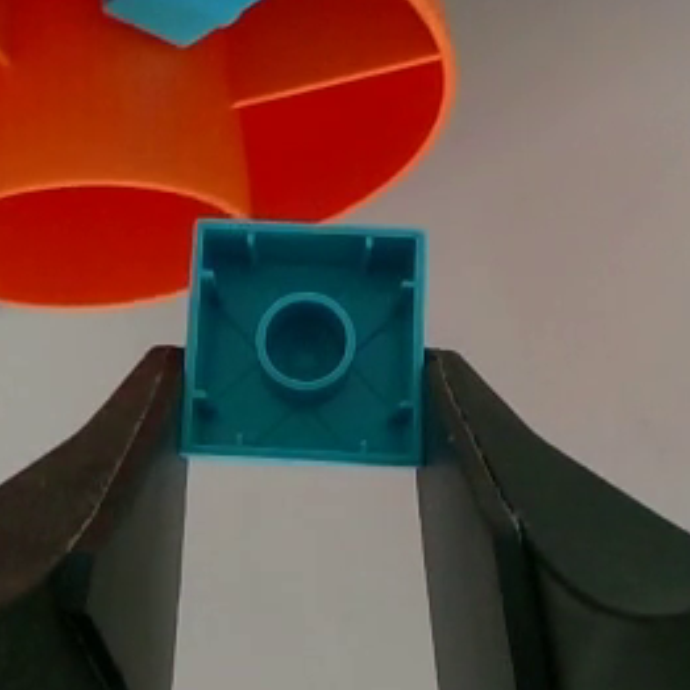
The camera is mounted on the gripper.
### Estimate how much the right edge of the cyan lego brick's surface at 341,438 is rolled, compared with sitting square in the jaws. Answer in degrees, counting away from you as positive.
-2

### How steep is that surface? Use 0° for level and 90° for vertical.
90 deg

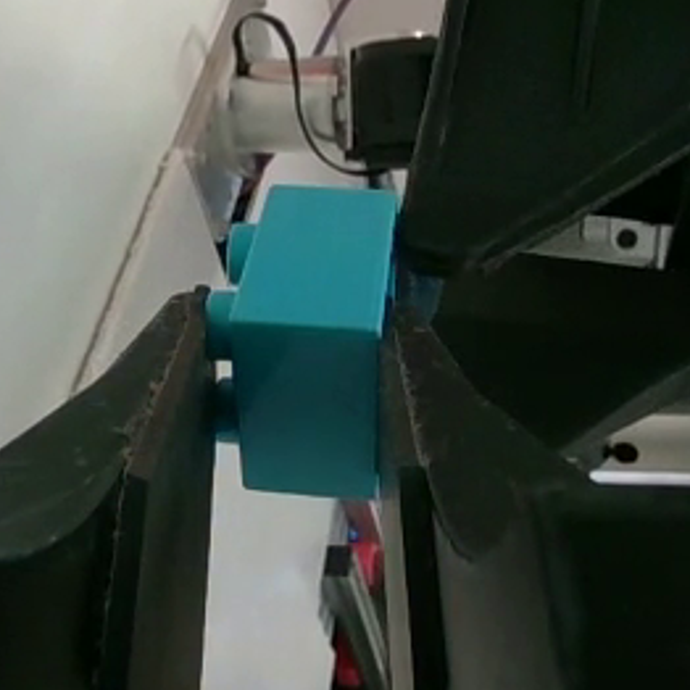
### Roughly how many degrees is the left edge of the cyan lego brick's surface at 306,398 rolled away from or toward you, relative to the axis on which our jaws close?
5 deg away

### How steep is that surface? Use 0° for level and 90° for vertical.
85 deg

